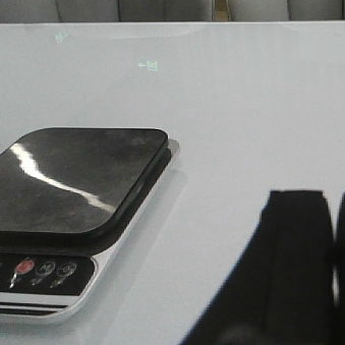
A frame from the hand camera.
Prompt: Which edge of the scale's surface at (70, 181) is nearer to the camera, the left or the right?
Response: the right edge

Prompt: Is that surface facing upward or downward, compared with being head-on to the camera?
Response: upward

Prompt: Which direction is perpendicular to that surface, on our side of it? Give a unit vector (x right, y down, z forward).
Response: x=-0.16, y=-0.83, z=-0.54

